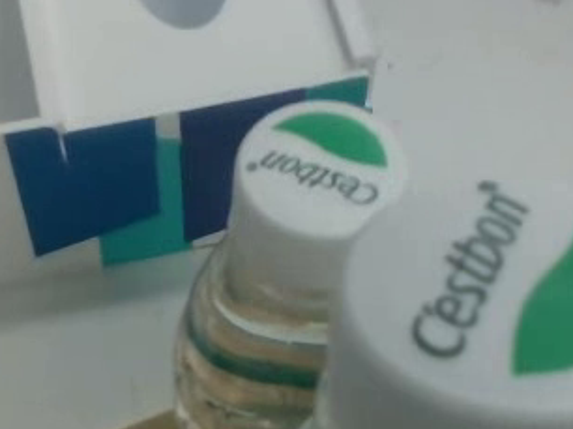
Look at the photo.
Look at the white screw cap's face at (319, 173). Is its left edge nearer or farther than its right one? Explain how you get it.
Normal (right, down, forward): x=0.10, y=-0.59, z=-0.80
Result: nearer
